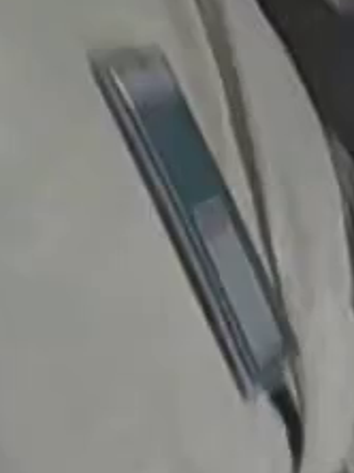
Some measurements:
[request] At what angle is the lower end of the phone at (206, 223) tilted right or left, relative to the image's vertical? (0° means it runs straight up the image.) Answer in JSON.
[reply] {"direction": "right", "degrees": 24}
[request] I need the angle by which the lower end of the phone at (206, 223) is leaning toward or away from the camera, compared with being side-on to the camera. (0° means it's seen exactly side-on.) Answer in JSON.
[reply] {"direction": "none", "degrees": 0}
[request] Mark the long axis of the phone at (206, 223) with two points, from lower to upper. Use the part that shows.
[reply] (282, 408) and (122, 43)
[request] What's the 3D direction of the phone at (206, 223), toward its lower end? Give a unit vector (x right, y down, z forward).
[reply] (0.41, 0.91, -0.01)
